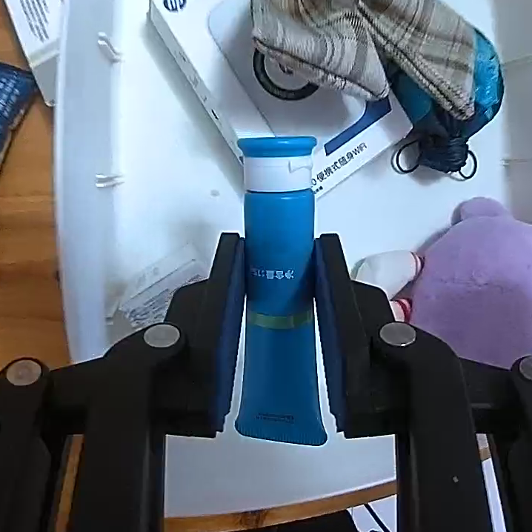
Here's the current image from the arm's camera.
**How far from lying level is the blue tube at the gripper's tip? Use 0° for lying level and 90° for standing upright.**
8 degrees

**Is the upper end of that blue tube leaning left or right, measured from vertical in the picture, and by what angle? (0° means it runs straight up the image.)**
0 degrees

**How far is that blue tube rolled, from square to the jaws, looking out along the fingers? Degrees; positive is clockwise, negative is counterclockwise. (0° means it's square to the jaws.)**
0

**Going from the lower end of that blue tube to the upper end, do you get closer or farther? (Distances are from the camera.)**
closer

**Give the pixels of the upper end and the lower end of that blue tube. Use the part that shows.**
279,136 and 278,447

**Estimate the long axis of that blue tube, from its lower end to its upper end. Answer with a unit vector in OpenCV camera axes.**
x=0.00, y=-0.93, z=-0.36

